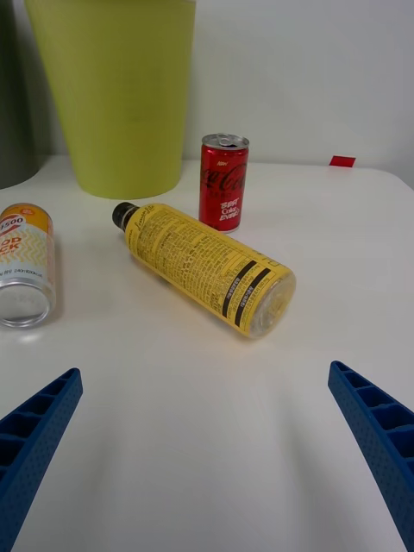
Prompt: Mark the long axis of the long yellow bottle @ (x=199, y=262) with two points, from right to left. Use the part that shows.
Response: (x=283, y=312) and (x=114, y=211)

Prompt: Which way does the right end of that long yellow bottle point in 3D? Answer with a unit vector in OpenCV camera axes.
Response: [0.72, 0.45, -0.52]

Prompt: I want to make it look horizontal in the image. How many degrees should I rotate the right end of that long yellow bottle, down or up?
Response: Turn it 31° up.

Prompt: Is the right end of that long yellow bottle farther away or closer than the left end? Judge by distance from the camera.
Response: Closer.

